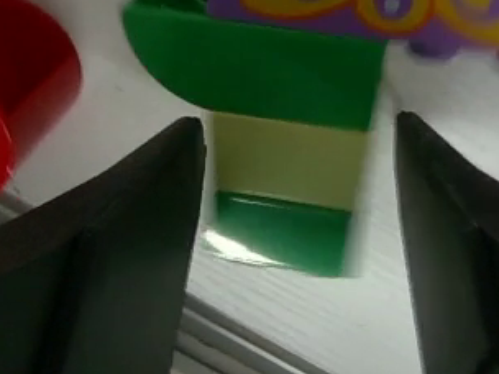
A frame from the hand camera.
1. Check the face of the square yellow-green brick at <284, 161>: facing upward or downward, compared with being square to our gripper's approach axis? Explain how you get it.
Normal (right, down, forward): (-0.17, 0.74, -0.66)
Fingers: (0.06, -0.89, 0.46)
Result: upward
